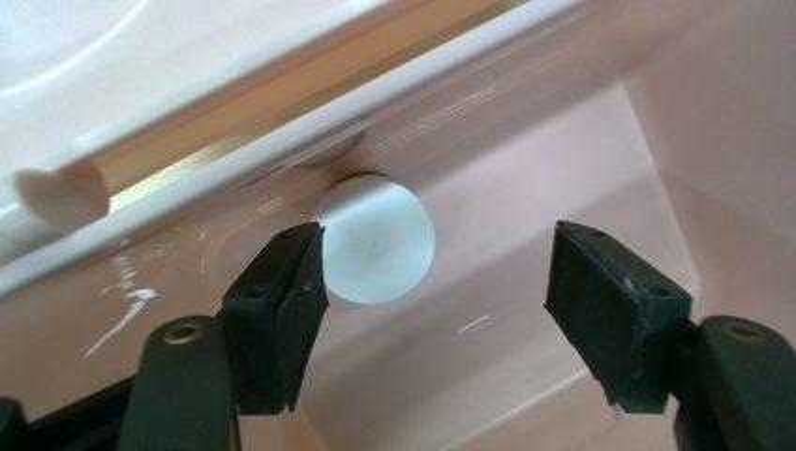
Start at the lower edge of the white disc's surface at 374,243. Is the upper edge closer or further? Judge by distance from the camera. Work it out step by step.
Normal (right, down, forward): x=0.09, y=0.11, z=-0.99
Result: closer

